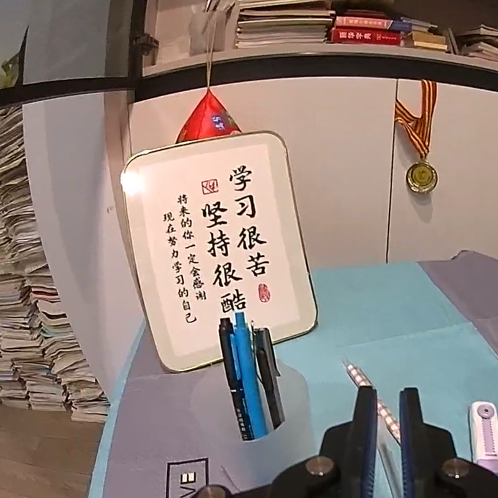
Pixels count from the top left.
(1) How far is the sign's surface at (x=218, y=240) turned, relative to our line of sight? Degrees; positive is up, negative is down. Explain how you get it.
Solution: Normal (right, down, forward): [0.15, -0.09, -0.99]
Result: 6
